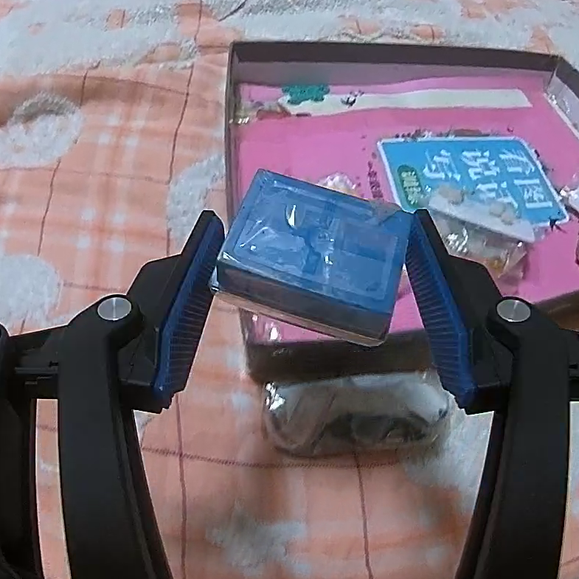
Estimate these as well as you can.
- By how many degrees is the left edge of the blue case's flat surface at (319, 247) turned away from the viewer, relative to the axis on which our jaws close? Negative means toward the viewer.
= -6
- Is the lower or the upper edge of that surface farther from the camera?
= The upper edge.
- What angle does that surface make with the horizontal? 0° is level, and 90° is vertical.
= 7°.
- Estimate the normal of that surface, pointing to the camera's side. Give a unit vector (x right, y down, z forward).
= [0.07, -0.36, -0.93]
